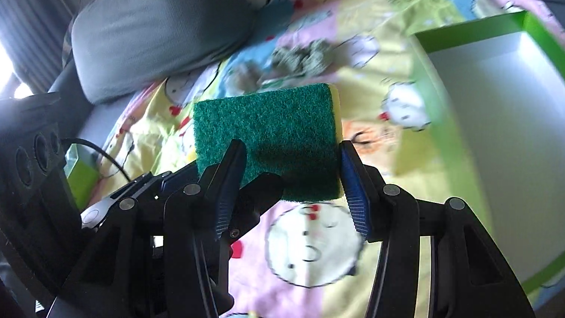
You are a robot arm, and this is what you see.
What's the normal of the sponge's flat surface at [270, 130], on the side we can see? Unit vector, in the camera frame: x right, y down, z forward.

(-0.34, 0.17, -0.92)

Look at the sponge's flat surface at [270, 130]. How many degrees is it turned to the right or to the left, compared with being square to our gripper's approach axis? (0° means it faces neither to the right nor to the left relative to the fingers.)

to the left by 19 deg

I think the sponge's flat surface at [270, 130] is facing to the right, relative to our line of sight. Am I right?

no

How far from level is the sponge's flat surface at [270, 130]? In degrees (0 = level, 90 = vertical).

37 deg

